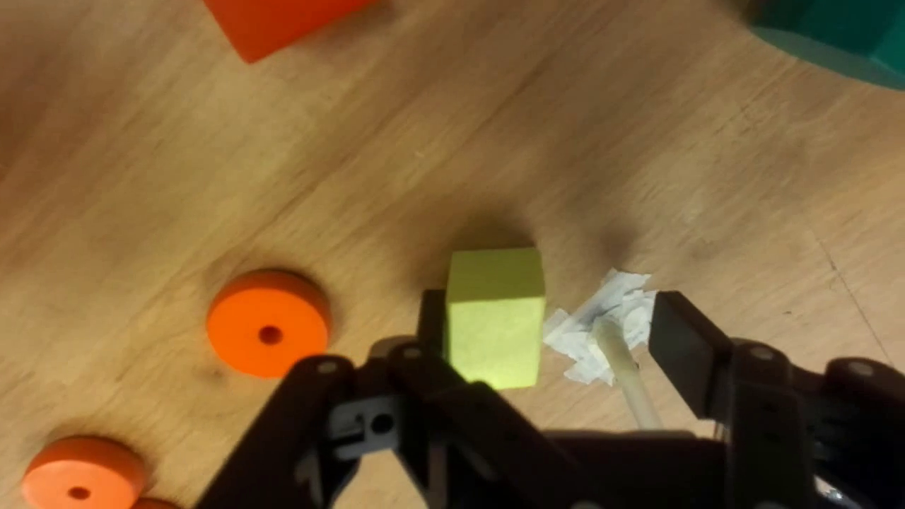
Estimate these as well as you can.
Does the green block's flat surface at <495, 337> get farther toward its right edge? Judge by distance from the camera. yes
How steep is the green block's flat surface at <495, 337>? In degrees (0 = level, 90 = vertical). 4°
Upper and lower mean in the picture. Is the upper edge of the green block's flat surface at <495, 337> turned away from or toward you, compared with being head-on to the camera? toward me
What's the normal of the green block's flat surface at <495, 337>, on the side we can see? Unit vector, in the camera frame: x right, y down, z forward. x=0.15, y=0.44, z=-0.88
